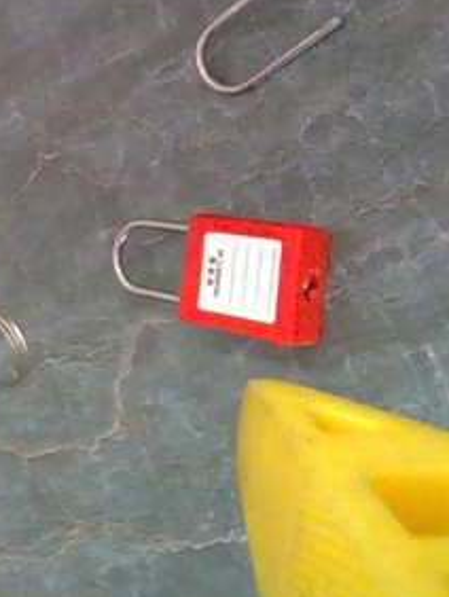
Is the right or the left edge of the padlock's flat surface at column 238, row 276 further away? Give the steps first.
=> Normal (right, down, forward): [-0.54, 0.01, -0.84]
Result: Left
